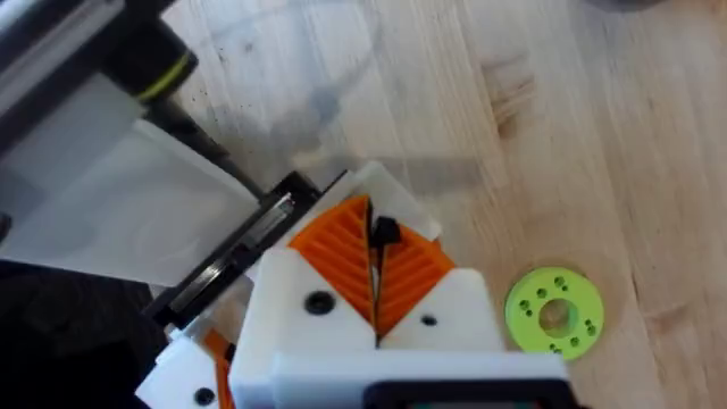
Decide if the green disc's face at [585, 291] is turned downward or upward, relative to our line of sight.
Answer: down
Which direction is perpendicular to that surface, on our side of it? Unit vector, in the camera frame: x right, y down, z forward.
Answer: x=0.00, y=0.08, z=-1.00
